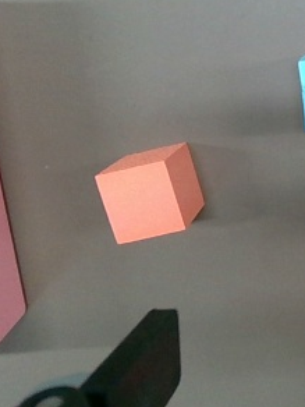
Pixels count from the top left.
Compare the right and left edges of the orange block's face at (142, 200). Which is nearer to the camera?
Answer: right
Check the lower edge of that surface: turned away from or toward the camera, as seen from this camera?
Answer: away
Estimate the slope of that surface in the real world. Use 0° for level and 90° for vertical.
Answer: 3°
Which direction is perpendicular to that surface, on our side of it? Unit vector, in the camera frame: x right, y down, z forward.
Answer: (-0.29, 0.35, -0.89)
